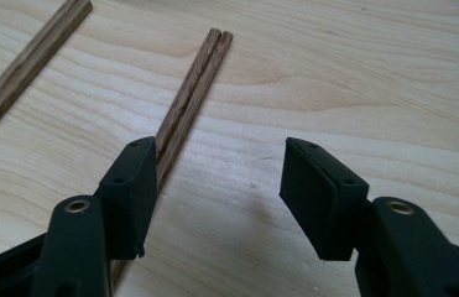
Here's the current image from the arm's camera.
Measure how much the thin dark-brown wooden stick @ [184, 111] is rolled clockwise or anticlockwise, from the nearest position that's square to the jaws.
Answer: clockwise by 26°
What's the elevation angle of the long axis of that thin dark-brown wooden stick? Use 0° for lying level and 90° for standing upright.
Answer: 0°
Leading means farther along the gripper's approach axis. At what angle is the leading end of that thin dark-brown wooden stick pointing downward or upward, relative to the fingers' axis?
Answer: up by 47°
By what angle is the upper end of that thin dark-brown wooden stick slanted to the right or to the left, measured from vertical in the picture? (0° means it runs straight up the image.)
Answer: right by 24°
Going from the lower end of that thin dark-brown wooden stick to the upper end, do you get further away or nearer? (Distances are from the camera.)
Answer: further away
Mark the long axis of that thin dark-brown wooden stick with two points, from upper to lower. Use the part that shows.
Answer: [221, 28] and [149, 188]
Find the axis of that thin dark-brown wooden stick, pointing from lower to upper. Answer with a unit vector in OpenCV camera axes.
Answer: (0.29, -0.85, 0.44)
